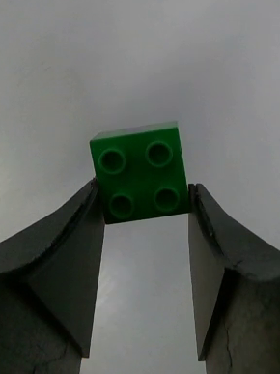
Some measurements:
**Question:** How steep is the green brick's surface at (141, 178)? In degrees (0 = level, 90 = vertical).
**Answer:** 21 deg

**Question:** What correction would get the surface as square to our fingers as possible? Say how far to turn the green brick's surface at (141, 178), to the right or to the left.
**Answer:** turn it 1 deg right

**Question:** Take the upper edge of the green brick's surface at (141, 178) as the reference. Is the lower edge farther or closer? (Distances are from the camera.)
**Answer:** farther

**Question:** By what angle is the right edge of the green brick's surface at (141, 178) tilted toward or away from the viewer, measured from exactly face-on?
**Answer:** 4 deg toward

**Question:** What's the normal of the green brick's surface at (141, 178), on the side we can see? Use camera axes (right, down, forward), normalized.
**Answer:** (-0.08, 0.22, -0.97)

